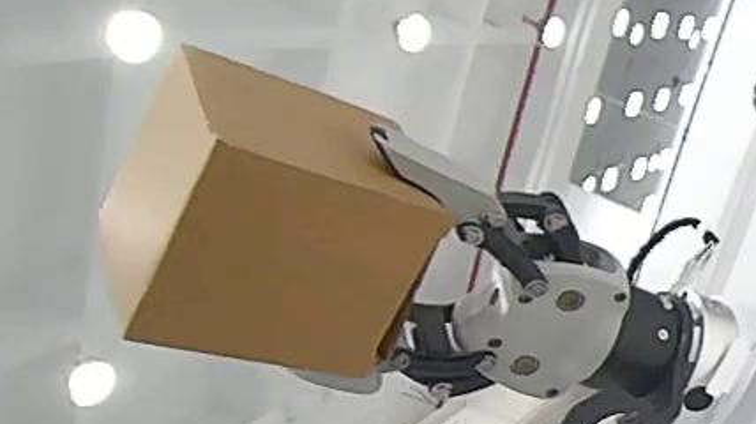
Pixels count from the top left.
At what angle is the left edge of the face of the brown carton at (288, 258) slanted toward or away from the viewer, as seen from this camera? toward by 13°
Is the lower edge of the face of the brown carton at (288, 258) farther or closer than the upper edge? farther
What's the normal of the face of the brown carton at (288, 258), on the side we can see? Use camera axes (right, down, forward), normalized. x=0.23, y=0.49, z=-0.84
